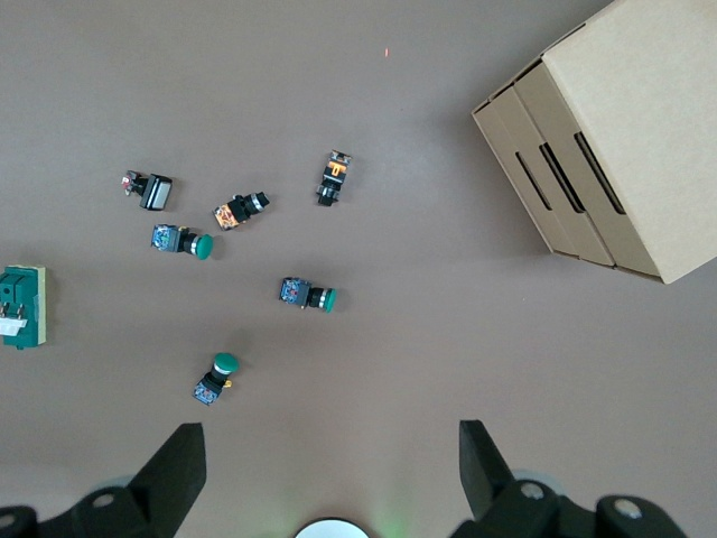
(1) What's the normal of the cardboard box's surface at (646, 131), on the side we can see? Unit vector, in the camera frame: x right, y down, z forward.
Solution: (-0.02, 0.16, -0.99)
